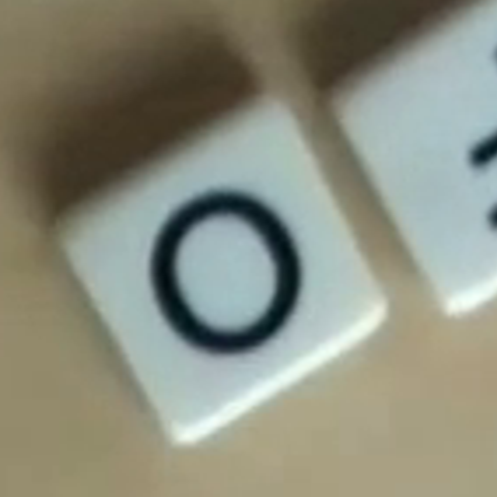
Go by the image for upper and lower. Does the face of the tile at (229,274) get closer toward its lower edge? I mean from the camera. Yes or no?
No.

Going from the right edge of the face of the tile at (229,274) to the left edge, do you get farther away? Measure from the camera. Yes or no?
No.

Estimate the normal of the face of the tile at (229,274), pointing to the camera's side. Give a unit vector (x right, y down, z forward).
x=0.23, y=0.18, z=-0.96

